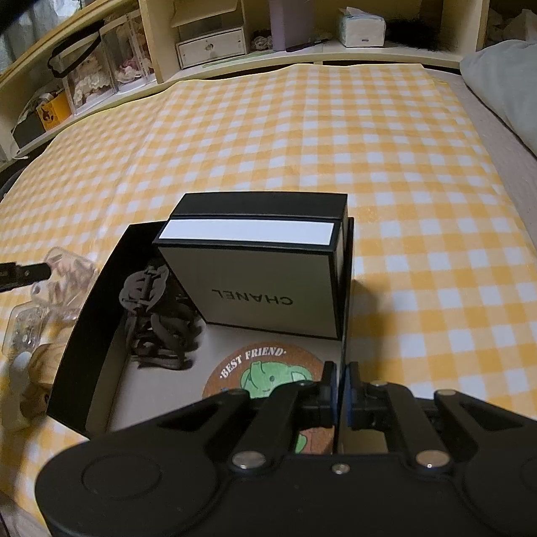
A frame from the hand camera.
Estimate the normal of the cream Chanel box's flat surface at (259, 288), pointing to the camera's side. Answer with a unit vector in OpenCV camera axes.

x=-0.28, y=0.74, z=-0.61

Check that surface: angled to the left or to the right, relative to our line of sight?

to the left

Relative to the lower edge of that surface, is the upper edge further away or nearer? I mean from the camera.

nearer

